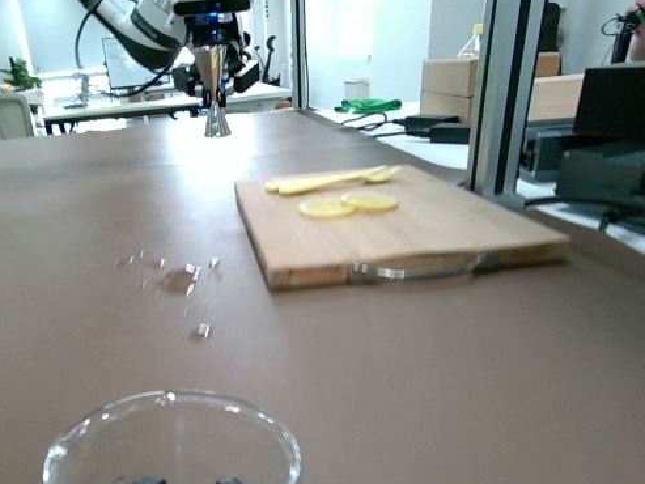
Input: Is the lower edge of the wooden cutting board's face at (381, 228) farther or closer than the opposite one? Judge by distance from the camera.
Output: Closer
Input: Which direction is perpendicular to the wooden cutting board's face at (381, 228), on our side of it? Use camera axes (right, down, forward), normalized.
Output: (0.00, -0.94, -0.34)
